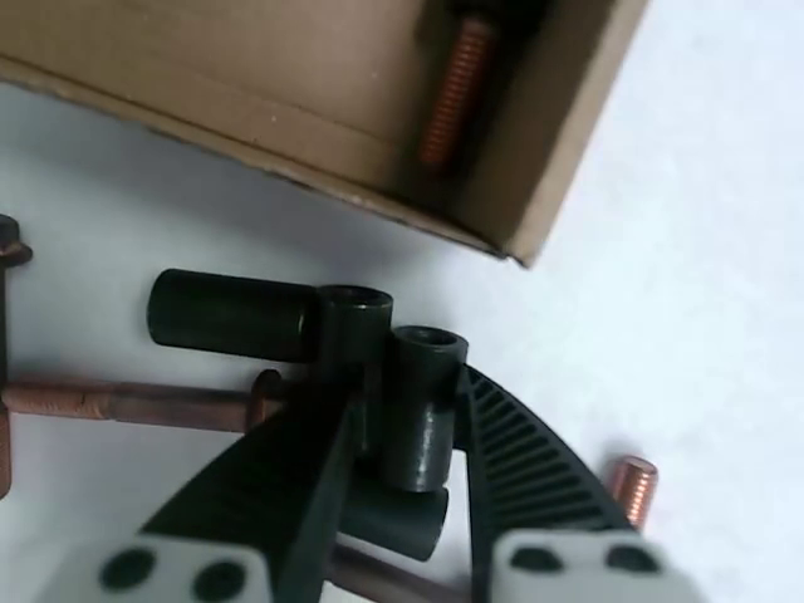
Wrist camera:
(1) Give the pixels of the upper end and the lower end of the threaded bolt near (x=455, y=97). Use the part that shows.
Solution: (x=485, y=17) and (x=428, y=169)
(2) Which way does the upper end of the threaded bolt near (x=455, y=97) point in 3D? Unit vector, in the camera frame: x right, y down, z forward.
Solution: x=0.34, y=-0.88, z=-0.32
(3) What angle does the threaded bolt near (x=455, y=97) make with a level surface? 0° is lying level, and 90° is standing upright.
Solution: 7°
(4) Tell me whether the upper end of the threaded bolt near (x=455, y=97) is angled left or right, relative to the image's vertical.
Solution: right
